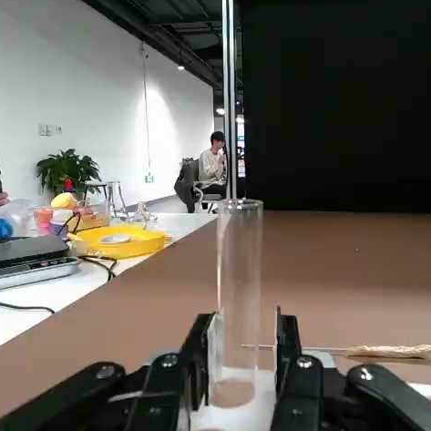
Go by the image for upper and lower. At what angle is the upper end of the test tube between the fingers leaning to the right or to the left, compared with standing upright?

4° to the right

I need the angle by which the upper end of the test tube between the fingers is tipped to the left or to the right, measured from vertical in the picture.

2° to the right

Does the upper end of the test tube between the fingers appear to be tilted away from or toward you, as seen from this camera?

toward me

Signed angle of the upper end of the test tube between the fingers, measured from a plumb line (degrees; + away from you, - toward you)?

2

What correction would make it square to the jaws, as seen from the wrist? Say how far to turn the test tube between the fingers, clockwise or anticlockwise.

turn it 3° anticlockwise

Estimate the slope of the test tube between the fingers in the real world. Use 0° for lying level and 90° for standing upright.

86°

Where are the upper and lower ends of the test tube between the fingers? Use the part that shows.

(242,198) and (234,407)

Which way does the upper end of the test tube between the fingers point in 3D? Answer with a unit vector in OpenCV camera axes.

[0.03, -0.99, -0.12]

